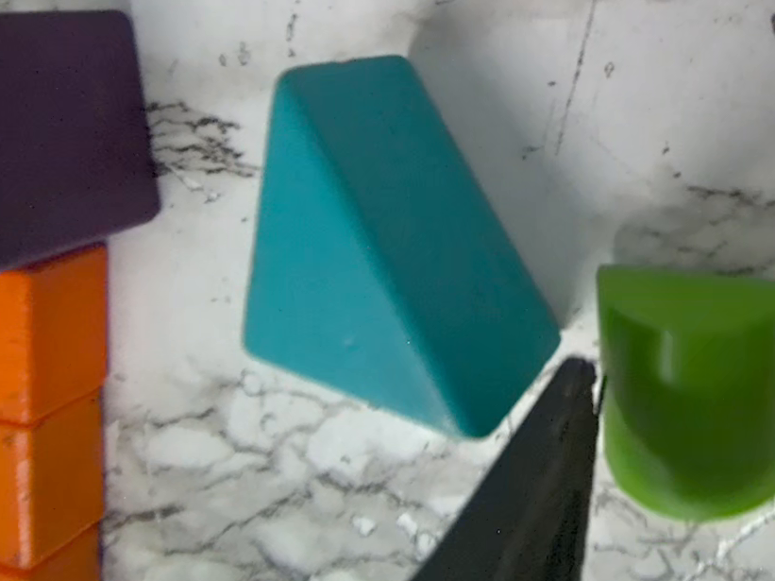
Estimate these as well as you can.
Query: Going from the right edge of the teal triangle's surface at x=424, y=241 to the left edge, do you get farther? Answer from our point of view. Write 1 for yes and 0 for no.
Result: 0
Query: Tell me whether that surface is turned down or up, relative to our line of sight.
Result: Up.
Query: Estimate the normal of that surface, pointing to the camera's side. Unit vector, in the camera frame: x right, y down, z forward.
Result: (0.61, -0.36, -0.71)
